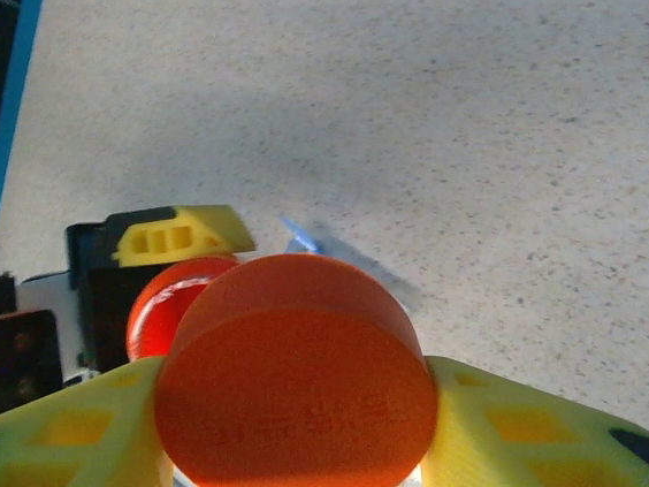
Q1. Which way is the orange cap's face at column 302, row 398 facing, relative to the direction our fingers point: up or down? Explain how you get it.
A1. Normal (right, down, forward): x=0.09, y=0.36, z=-0.93
Fingers: x=-0.06, y=-0.50, z=0.87
Result: Up.

